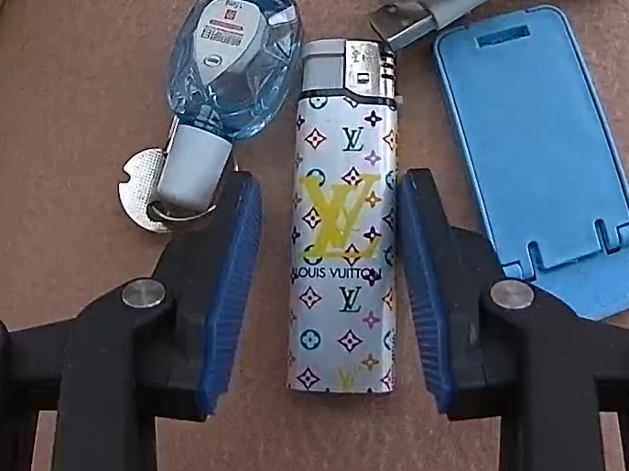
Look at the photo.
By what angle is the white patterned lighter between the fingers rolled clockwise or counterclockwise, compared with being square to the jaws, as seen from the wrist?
clockwise by 2 degrees
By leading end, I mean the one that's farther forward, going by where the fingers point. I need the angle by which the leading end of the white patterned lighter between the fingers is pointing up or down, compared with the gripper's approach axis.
up by 53 degrees
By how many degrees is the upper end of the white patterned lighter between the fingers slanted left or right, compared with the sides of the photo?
right by 1 degree
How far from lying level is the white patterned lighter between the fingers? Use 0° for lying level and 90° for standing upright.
3 degrees
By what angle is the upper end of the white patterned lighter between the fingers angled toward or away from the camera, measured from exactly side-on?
away by 5 degrees
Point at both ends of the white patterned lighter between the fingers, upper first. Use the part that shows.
349,39 and 340,394
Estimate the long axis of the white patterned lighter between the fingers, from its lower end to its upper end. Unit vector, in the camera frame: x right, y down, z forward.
[0.04, -1.00, 0.05]
